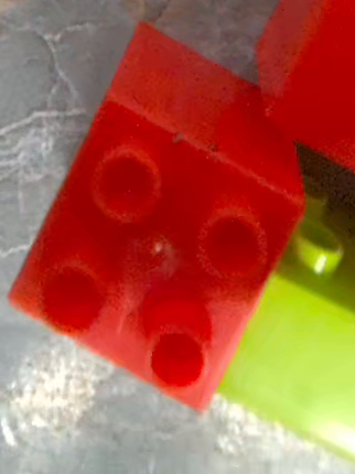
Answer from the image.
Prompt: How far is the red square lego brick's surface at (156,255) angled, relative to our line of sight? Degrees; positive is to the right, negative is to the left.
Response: -5

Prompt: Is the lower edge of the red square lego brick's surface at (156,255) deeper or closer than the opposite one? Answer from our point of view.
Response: Deeper.

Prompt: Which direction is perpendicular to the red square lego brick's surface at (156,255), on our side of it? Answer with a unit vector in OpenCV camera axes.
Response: x=-0.04, y=0.48, z=-0.88

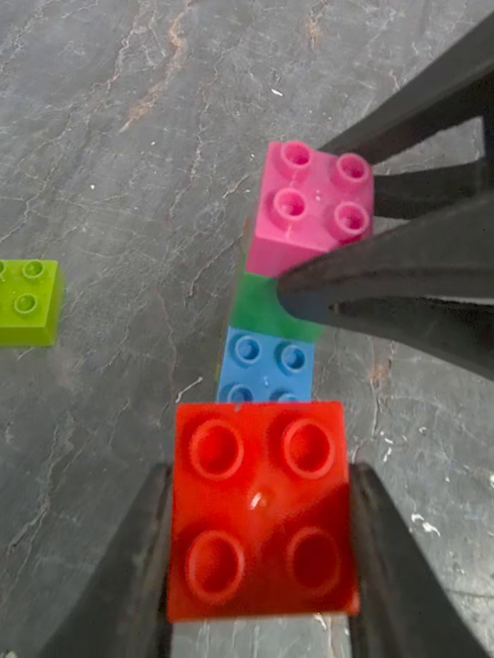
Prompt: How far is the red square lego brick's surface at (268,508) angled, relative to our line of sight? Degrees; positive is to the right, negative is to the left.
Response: 3

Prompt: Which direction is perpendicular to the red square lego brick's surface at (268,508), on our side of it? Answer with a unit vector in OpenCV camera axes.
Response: x=0.02, y=-0.27, z=-0.96

